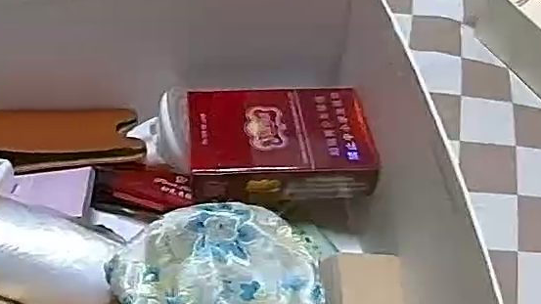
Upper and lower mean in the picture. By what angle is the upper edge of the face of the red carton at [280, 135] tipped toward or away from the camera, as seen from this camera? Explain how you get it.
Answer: Normal (right, down, forward): [0.09, -0.65, -0.75]
Result: 42° away
